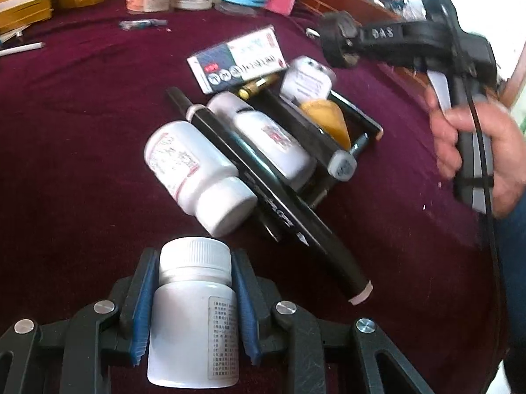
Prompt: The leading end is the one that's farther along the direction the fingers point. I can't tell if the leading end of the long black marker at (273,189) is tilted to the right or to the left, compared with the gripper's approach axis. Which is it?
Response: left

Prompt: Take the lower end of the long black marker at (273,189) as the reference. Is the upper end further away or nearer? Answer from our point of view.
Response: further away

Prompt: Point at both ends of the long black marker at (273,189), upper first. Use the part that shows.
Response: (168,88) and (368,297)

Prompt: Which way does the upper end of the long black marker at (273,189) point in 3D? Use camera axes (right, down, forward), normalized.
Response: (-0.67, -0.71, 0.22)

